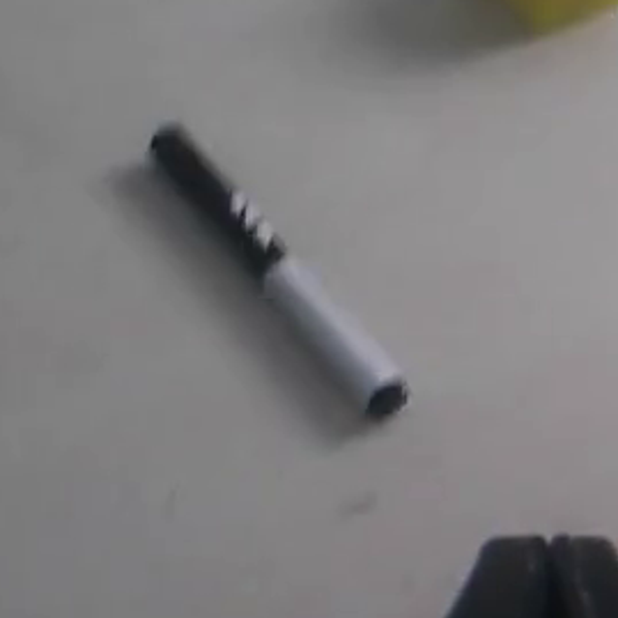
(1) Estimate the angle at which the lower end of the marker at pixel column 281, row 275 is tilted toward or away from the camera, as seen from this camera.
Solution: Toward by 30°
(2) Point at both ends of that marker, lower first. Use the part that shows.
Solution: column 398, row 410 and column 157, row 131
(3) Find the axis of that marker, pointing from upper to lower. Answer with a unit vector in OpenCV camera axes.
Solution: x=0.57, y=0.68, z=-0.46
